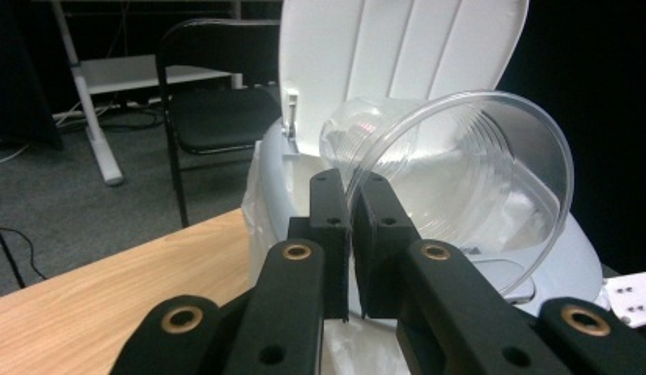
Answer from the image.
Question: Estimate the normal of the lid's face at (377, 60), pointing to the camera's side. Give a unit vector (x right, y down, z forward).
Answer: x=0.25, y=0.60, z=-0.76

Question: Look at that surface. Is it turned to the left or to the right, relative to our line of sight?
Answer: to the right

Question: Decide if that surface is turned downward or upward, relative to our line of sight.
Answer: downward

